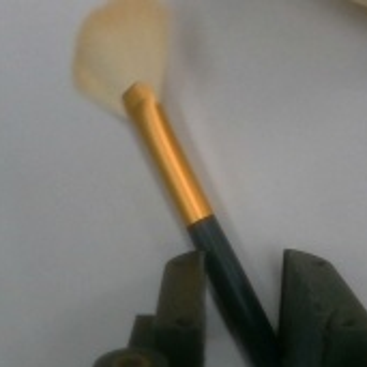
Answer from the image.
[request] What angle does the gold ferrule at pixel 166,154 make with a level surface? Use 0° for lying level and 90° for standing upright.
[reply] 1°
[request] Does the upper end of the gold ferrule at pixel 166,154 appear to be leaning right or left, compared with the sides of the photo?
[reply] left
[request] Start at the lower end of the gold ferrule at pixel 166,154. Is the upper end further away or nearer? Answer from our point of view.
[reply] further away
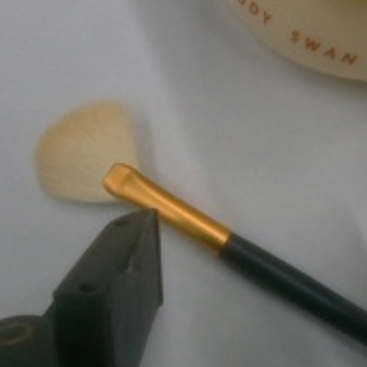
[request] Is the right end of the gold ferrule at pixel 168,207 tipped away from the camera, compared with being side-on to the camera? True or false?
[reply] false
